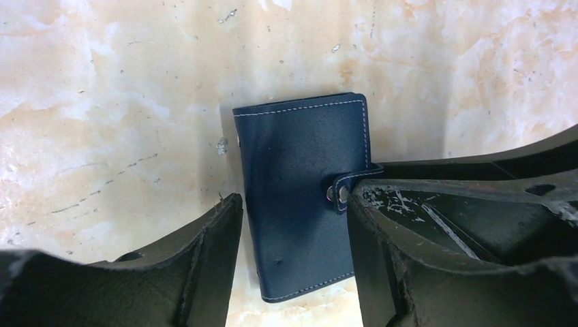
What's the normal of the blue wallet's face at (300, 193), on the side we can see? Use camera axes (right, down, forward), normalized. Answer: [0.34, 0.14, -0.93]
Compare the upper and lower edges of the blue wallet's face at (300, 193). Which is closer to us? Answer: Upper
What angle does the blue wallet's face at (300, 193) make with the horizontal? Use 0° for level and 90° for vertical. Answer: 2 degrees
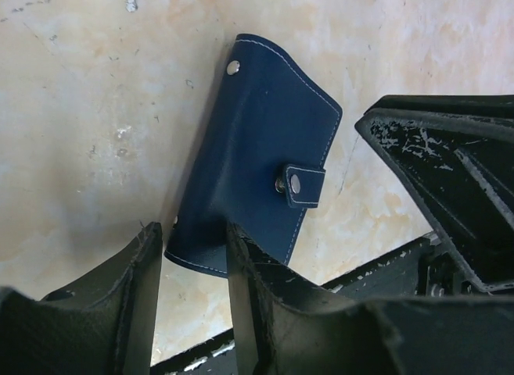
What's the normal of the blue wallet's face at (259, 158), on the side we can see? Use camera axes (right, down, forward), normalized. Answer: [0.69, 0.19, -0.70]
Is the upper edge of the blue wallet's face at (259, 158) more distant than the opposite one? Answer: Nope
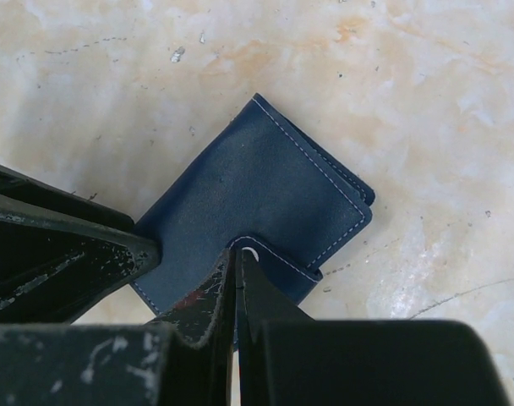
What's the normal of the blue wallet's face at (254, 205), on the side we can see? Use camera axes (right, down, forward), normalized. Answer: [-0.19, 0.00, -0.98]
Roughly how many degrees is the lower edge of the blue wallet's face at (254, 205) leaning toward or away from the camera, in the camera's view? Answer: 1 degree away
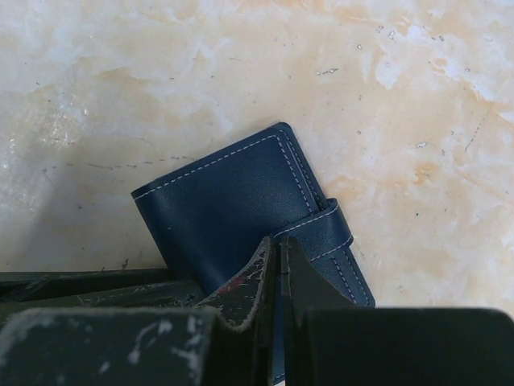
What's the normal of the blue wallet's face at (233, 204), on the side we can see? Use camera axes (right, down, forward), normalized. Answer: [0.06, 0.01, -1.00]
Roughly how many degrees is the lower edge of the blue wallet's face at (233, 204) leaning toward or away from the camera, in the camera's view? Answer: 2 degrees away
